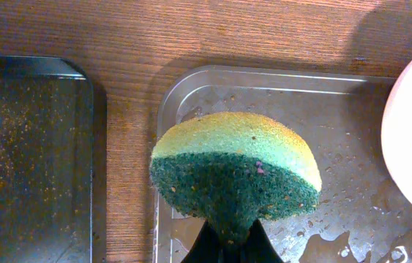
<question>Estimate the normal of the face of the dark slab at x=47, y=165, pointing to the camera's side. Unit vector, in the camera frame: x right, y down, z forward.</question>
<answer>(-0.02, 0.01, -1.00)</answer>
